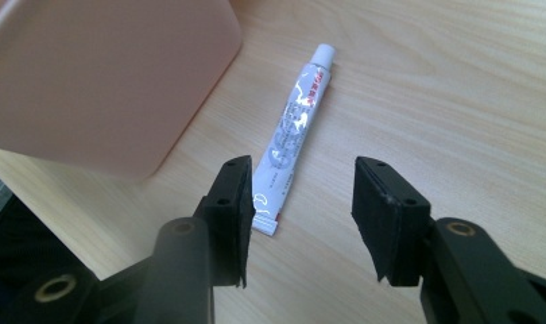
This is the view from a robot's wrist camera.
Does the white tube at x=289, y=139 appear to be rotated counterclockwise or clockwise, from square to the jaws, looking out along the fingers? clockwise
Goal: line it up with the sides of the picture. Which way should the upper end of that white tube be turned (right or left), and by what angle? turn it left by 21 degrees
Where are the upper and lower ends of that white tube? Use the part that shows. x=325, y=43 and x=254, y=230
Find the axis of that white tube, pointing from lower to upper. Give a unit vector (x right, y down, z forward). (0.35, -0.93, 0.07)
